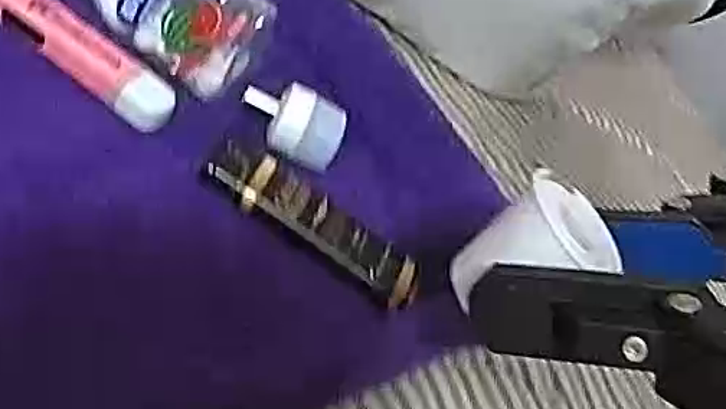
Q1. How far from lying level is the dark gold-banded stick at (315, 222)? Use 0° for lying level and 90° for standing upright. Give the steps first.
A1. Ends: right (414, 298); left (213, 149)
Axis, left to right (right, down, forward): (0.81, 0.57, 0.12)
Up: (0.51, -0.61, -0.60)
Result: 1 deg

